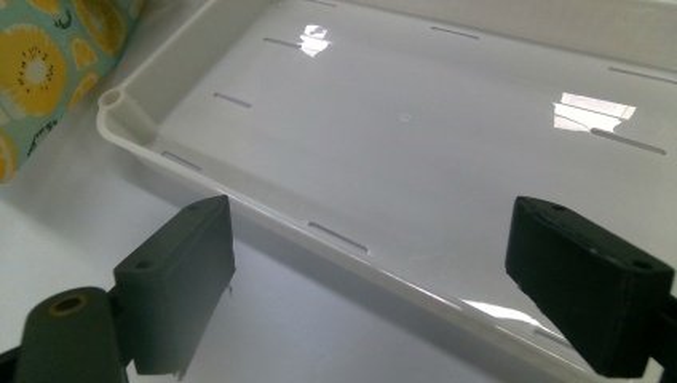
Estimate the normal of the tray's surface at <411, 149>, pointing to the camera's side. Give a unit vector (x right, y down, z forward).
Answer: (-0.12, -0.47, -0.87)
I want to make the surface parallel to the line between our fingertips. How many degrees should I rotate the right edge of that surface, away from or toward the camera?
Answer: Turn it 8 degrees away from the camera
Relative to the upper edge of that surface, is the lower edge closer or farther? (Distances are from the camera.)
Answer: Closer
